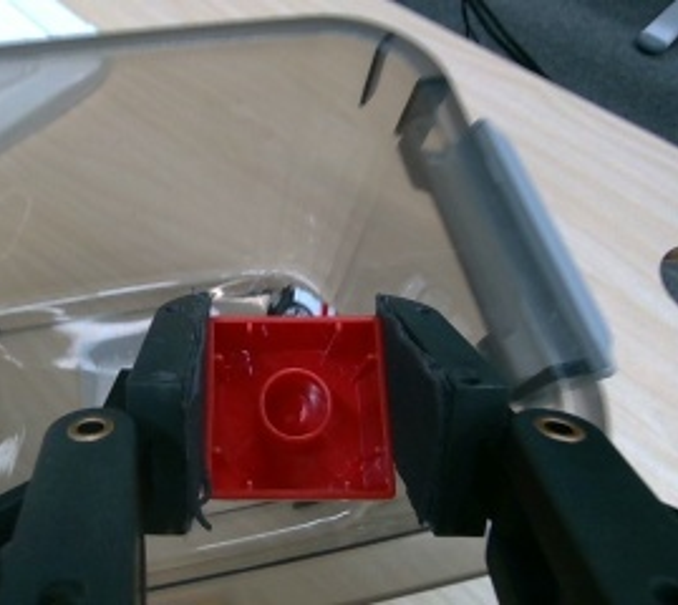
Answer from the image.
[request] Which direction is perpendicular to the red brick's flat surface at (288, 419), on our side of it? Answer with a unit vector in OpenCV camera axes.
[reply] [0.11, -0.39, -0.91]
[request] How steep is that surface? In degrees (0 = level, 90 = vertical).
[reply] 6°
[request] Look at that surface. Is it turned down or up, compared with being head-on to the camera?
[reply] Up
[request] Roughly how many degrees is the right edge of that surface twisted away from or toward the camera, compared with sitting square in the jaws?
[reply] Toward the camera by 3°
